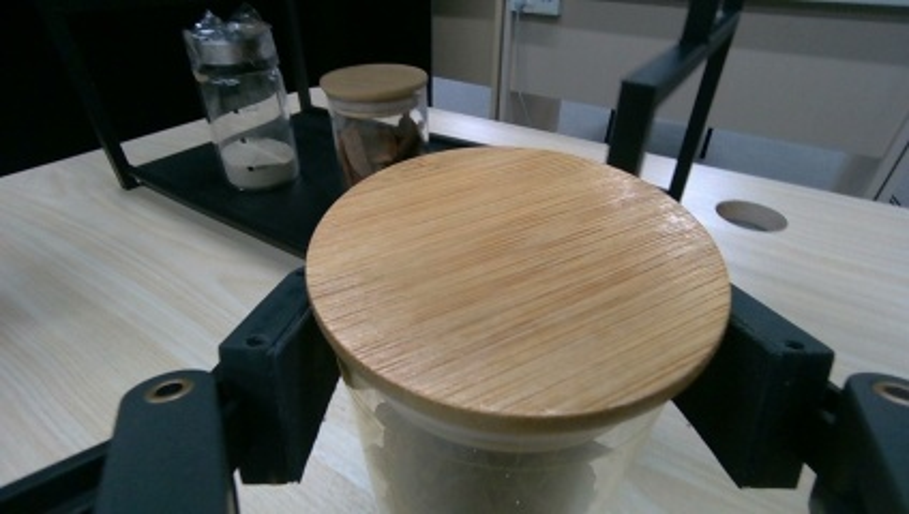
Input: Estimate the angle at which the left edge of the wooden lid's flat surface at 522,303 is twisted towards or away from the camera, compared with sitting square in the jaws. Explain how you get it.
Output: Normal (right, down, forward): (0.02, -0.76, -0.65)
Line between the fingertips: (1.00, 0.01, 0.01)
Result: 1 deg towards the camera
